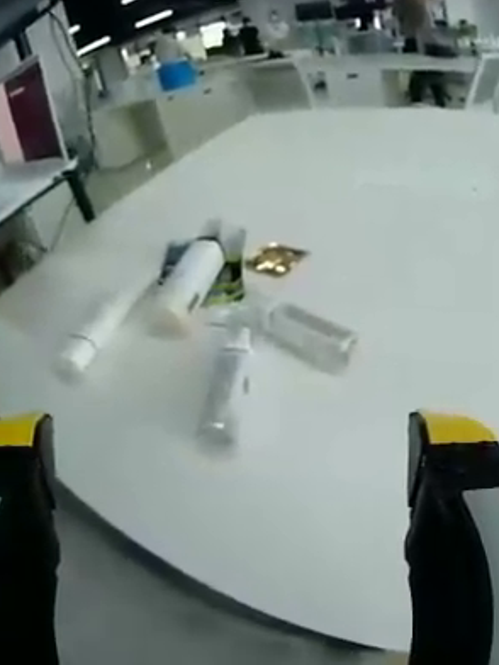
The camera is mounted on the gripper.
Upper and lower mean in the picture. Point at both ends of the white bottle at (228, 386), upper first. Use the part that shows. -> (242, 327) and (214, 445)
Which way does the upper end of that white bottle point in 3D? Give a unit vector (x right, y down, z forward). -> (0.15, -0.76, 0.64)
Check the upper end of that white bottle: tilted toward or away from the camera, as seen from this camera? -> away
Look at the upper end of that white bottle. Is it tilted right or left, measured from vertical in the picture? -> right
